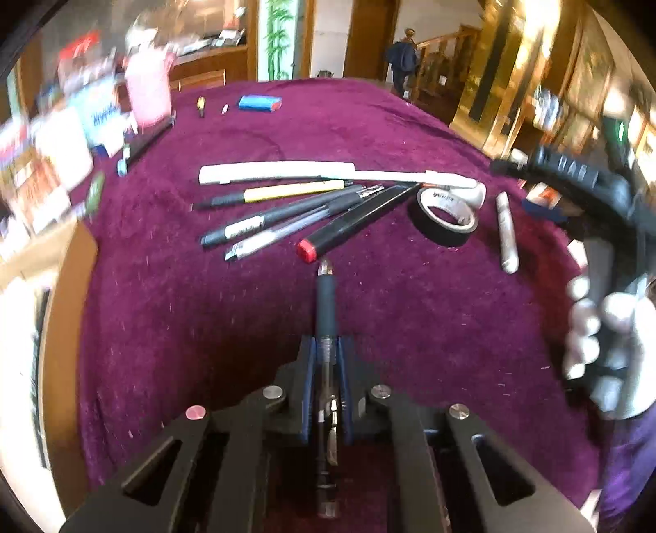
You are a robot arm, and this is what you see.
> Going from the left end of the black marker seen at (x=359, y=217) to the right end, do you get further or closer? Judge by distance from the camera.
Further.
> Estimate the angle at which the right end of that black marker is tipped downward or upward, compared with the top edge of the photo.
33 deg upward.
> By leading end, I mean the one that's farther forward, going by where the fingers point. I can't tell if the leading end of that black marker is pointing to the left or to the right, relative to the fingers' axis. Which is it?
To the right.
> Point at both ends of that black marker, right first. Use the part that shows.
(x=418, y=180) and (x=300, y=256)
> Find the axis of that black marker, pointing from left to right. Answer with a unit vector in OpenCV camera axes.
x=0.70, y=-0.53, z=0.48
